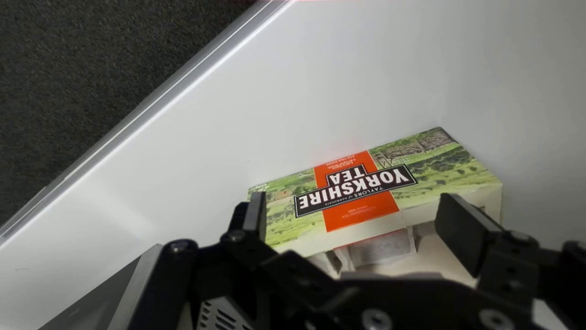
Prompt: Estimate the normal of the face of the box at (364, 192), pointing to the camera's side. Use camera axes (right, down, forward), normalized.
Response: x=-0.32, y=-0.81, z=-0.49

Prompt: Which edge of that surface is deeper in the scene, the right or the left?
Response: left

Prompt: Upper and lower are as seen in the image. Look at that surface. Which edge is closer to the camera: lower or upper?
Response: lower

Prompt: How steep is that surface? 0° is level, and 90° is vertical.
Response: 88°

